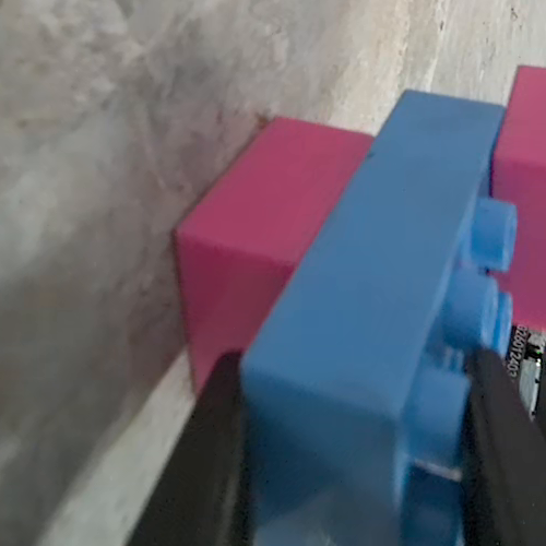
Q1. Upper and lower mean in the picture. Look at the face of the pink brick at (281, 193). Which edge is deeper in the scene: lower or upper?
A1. Upper

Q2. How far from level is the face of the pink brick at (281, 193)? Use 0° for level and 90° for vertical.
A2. 88°

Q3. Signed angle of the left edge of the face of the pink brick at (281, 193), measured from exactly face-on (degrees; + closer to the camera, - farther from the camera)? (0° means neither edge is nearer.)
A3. -6

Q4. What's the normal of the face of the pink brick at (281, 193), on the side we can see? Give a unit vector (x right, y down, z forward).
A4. (-0.07, -0.73, -0.68)

